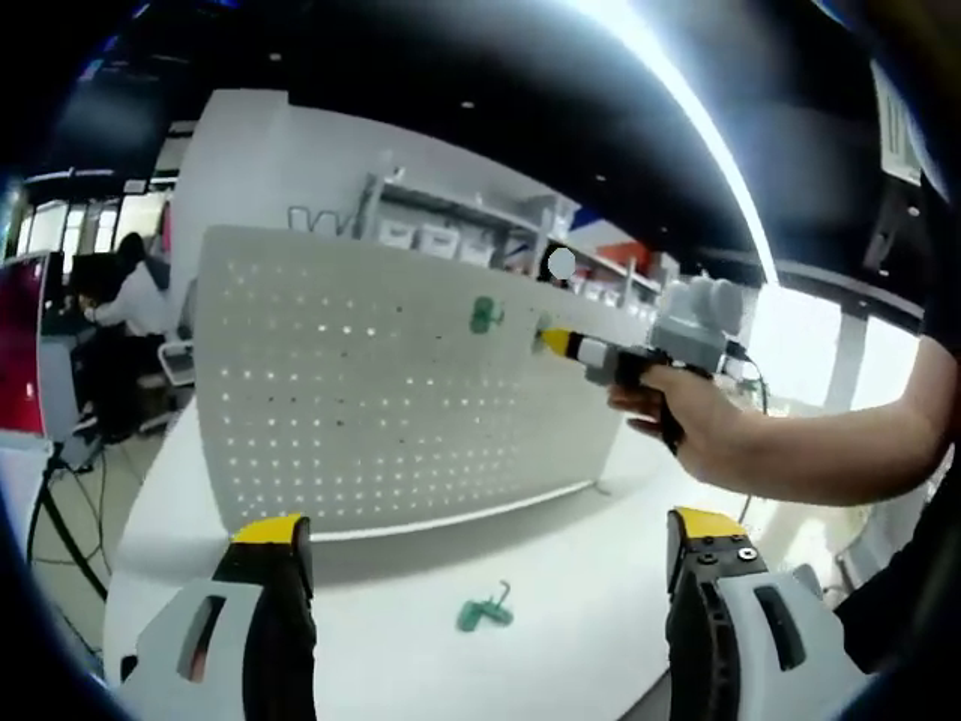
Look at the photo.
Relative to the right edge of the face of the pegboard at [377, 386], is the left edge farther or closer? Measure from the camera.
Closer.

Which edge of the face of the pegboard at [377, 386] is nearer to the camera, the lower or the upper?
The upper edge.

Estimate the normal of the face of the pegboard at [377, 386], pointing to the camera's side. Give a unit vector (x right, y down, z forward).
[0.51, 0.27, -0.81]

